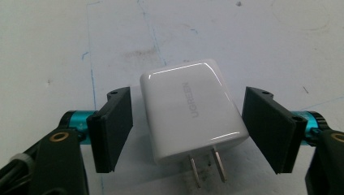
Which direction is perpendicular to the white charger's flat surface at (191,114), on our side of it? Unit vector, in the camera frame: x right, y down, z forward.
x=-0.03, y=-0.47, z=-0.88
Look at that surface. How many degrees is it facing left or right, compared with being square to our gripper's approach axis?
Left by 2°
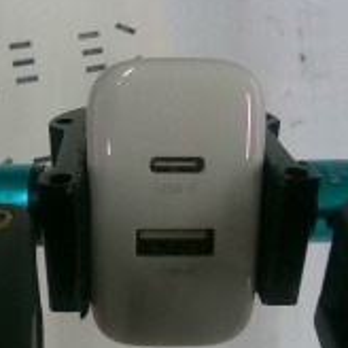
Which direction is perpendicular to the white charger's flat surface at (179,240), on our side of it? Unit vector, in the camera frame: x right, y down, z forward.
x=0.08, y=0.17, z=-0.98
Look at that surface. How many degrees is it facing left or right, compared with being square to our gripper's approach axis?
Left by 2°
